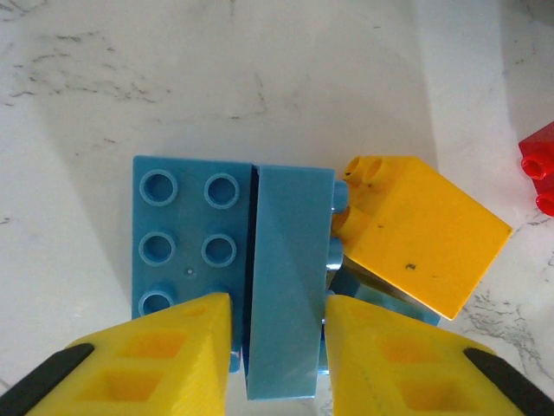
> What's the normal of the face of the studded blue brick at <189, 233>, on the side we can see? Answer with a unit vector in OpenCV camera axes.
[0.15, 0.14, -0.98]
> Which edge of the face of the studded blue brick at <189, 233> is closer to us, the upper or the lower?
The upper edge
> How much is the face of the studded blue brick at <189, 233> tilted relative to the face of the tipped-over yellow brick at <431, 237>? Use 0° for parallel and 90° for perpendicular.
1 degree
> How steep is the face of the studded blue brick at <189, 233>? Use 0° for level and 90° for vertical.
1 degree
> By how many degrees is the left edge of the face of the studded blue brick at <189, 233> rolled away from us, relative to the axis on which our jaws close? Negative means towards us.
-9
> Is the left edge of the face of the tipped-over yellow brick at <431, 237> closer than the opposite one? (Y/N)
Y
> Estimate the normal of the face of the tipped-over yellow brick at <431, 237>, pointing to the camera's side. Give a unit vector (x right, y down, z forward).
[0.15, 0.15, -0.98]
